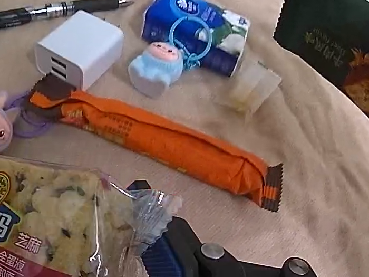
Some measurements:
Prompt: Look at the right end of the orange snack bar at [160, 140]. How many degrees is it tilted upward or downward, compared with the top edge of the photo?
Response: 22 degrees down

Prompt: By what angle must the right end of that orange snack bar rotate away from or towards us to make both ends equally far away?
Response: turn it 2 degrees towards us

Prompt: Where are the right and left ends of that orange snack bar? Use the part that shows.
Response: [286, 190] and [32, 89]

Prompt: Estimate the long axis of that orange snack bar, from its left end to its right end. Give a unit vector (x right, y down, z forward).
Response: (0.93, 0.36, 0.10)

